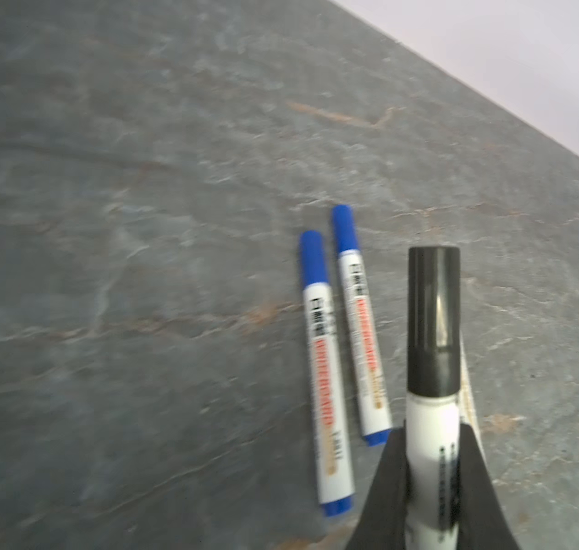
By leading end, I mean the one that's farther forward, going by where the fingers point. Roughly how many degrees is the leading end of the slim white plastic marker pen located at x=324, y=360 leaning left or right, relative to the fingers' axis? Left by 16 degrees.
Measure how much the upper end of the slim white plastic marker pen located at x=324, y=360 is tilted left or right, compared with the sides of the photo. Left by 5 degrees.
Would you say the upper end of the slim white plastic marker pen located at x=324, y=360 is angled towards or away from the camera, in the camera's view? Away from the camera.
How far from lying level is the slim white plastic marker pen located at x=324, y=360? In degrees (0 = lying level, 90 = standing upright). 0 degrees.
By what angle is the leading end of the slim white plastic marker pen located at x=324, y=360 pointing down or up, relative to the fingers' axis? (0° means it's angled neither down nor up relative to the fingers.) Up by 38 degrees.
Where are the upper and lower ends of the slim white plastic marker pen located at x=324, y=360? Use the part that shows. x=312, y=230 and x=338, y=514
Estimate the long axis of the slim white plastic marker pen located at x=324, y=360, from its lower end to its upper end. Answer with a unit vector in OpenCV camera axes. x=-0.05, y=-0.88, z=0.46
